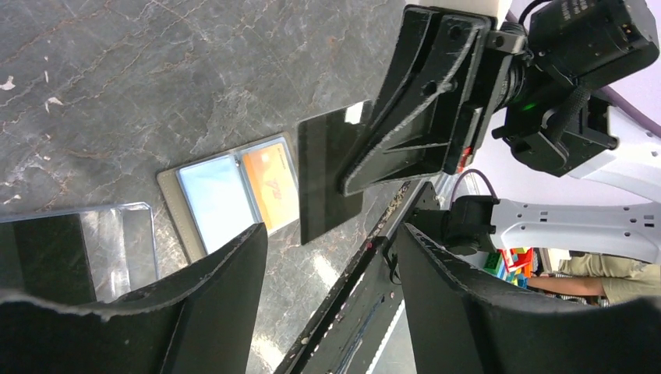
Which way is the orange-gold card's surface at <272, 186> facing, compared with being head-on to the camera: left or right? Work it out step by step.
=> Normal (right, down, forward): [0.74, -0.03, -0.68]
Result: right
